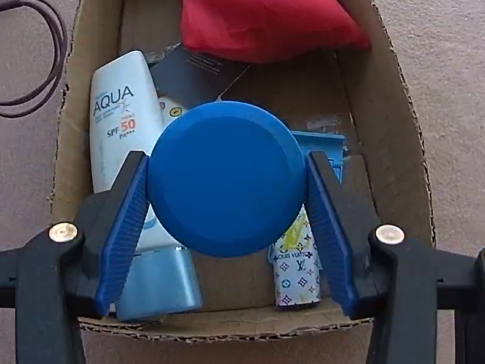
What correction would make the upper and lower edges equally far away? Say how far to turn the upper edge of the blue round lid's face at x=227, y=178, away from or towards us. turn it towards us by 1°
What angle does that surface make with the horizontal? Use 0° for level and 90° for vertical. 14°
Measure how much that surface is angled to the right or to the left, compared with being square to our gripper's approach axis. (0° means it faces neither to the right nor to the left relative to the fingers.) left by 3°
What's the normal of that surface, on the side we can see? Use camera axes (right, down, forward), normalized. (0.01, -0.01, -1.00)
